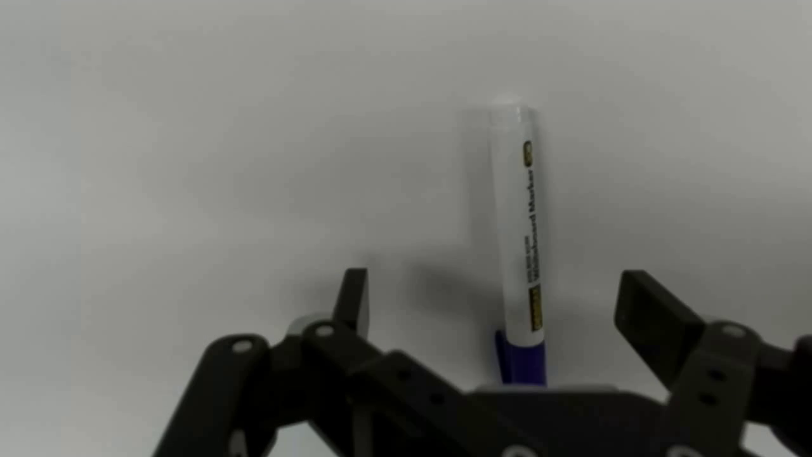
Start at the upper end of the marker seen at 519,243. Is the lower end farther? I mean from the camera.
yes
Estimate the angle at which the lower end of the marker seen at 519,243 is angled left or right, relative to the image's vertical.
right by 3 degrees
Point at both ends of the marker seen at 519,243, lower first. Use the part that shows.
527,384 and 510,105
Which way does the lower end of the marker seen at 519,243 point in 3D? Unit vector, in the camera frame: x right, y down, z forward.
(0.12, 0.96, 0.26)
